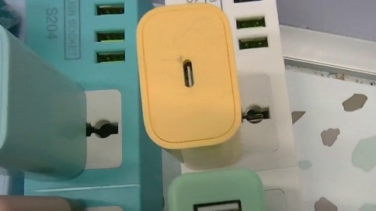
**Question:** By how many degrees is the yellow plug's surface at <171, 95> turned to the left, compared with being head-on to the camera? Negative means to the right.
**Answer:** 13

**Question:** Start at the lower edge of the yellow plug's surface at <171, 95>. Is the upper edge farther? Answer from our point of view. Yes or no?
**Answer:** Yes

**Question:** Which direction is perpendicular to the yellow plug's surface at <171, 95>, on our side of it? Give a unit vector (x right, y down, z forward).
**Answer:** x=-0.15, y=-0.35, z=-0.92

